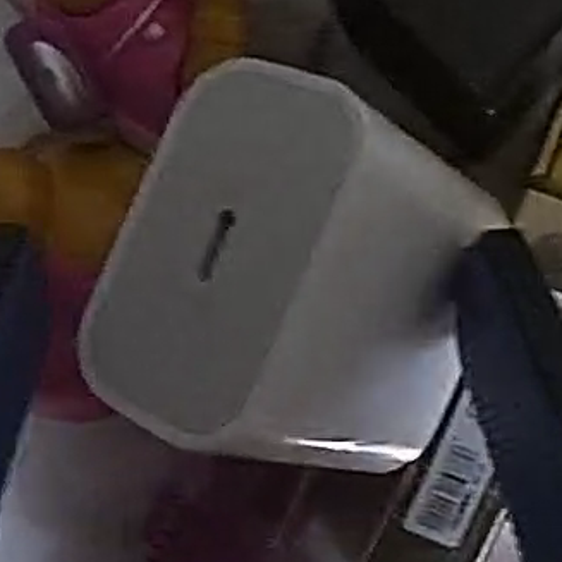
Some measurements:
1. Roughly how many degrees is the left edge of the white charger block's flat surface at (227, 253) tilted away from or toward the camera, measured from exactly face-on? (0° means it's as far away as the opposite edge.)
31° away
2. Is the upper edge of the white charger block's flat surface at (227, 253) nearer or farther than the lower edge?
farther
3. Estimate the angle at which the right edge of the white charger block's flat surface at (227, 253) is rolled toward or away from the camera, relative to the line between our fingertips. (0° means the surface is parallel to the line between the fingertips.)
30° toward
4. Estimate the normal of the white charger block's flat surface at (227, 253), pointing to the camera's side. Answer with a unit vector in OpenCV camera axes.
(-0.46, -0.16, -0.87)
